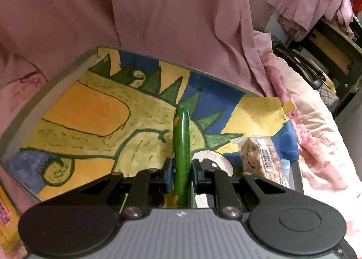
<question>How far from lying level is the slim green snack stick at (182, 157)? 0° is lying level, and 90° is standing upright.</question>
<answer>1°</answer>
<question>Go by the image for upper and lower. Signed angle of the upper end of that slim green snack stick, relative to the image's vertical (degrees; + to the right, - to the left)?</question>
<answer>-1</answer>
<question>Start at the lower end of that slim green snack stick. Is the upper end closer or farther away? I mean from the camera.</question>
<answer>Farther away</answer>
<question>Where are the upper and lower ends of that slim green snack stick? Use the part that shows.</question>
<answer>(181, 106) and (183, 207)</answer>
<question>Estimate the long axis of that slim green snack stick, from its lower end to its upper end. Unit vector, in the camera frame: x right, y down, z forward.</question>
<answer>x=-0.01, y=-0.80, z=0.59</answer>
